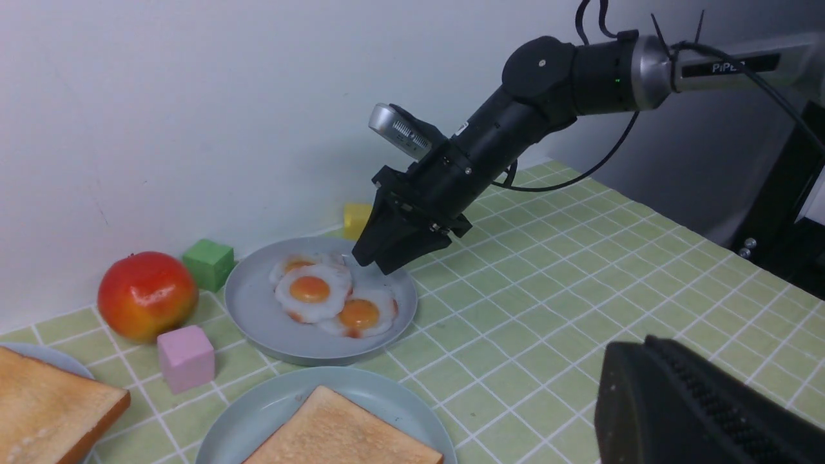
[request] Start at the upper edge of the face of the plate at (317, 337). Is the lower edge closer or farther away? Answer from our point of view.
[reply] closer
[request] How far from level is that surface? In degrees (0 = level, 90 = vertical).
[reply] 5 degrees
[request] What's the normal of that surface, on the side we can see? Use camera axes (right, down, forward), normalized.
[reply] (0.09, -0.80, -0.59)
